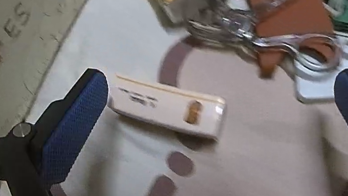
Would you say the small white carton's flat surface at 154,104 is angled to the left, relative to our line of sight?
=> Yep.
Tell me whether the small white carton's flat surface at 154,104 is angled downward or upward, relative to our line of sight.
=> Upward.
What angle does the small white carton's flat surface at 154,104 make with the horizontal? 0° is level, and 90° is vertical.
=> 9 deg.
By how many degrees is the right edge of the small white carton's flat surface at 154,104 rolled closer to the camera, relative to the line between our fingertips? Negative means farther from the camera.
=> 10
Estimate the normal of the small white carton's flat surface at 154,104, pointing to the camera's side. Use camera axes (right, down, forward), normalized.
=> [-0.31, -0.22, -0.92]
